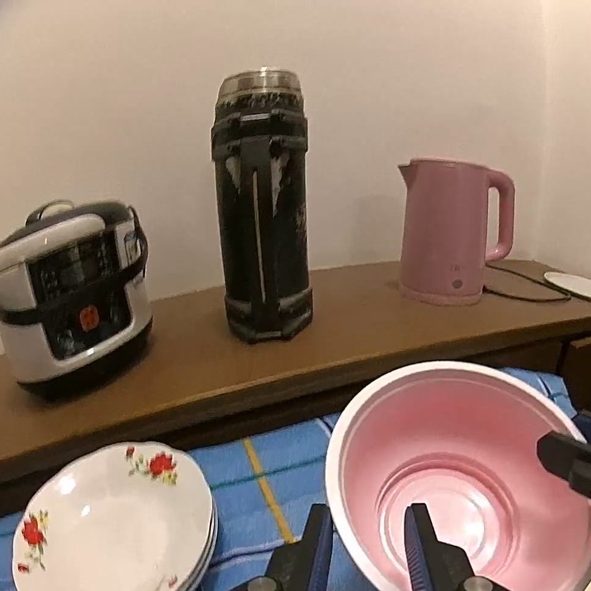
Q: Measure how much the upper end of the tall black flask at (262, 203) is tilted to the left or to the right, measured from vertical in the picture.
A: 2 deg to the left
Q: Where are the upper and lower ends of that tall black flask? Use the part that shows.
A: (262, 68) and (271, 341)
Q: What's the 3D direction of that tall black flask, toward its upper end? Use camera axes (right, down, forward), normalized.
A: x=-0.06, y=-0.96, z=-0.29
